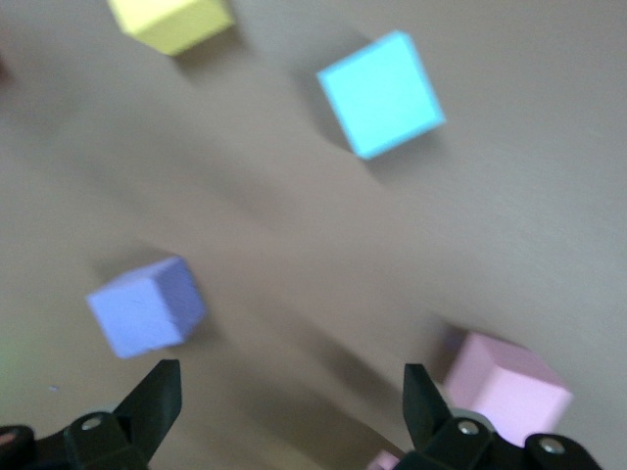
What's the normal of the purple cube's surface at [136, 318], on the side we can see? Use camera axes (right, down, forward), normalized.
x=-0.06, y=0.22, z=-0.97
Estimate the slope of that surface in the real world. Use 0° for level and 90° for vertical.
2°
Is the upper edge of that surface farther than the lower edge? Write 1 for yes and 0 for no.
0
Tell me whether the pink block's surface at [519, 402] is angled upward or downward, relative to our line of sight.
down
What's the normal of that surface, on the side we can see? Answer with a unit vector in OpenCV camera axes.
x=-0.09, y=0.22, z=-0.97
